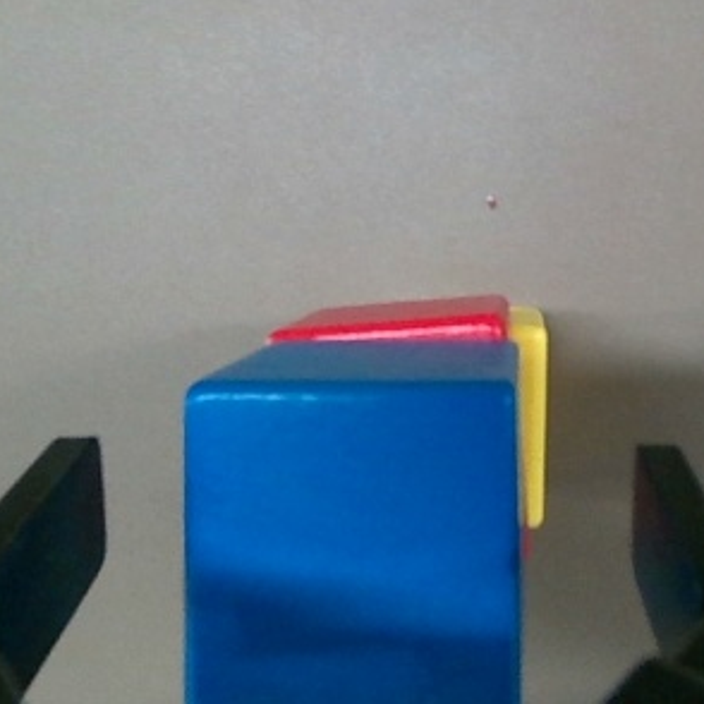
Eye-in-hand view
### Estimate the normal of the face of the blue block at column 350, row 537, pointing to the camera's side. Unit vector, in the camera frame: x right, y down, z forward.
(-0.21, 0.14, -0.97)

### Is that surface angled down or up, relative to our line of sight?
down

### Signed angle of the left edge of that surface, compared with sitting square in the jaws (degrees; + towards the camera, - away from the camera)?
-7

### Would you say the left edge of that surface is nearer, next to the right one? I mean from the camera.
no

